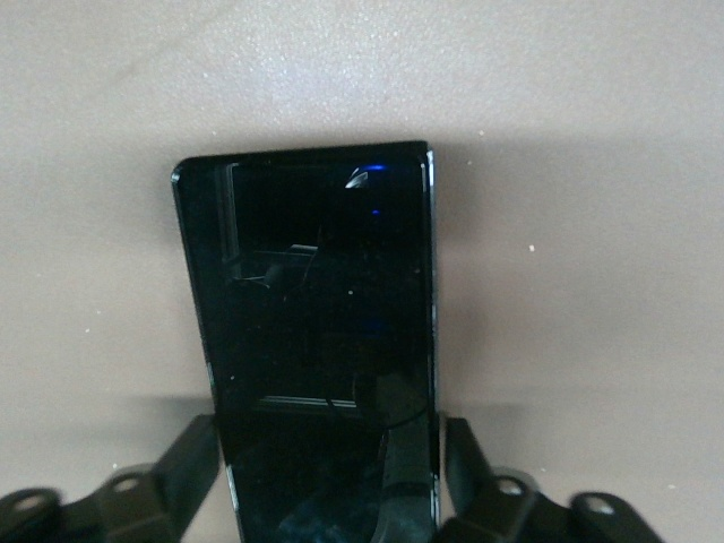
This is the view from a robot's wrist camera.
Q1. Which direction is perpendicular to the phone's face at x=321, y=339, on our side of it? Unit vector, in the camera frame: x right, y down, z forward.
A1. [-0.08, 0.29, -0.95]

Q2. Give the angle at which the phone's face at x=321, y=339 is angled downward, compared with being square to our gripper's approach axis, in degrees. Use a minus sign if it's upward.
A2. 11

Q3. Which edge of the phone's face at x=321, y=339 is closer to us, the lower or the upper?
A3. upper

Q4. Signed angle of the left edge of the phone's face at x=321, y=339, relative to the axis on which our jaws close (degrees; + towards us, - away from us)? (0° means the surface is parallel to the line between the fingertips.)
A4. -5

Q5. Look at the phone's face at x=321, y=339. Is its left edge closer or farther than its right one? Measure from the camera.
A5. farther

